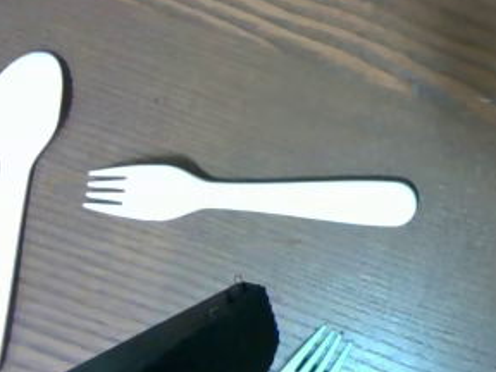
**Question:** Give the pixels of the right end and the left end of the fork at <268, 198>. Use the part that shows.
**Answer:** <416, 204> and <85, 191>

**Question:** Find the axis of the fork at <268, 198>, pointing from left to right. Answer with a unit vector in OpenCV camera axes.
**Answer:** x=0.94, y=0.07, z=-0.32

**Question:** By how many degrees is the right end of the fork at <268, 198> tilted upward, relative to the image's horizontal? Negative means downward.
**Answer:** -2

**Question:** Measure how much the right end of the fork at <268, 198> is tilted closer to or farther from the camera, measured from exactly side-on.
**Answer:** 18 degrees closer to the camera

